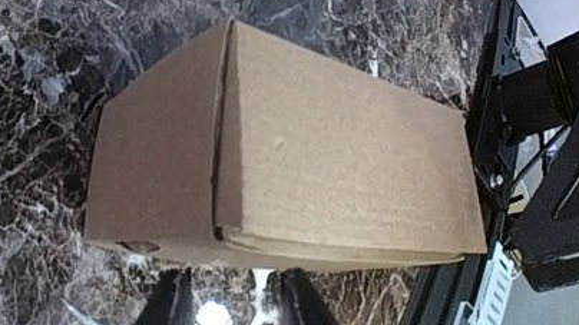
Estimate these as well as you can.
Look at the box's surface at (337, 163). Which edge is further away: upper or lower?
Upper
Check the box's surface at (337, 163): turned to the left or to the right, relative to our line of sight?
Right
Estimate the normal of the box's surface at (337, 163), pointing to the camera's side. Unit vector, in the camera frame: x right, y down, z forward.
x=0.63, y=-0.23, z=-0.74
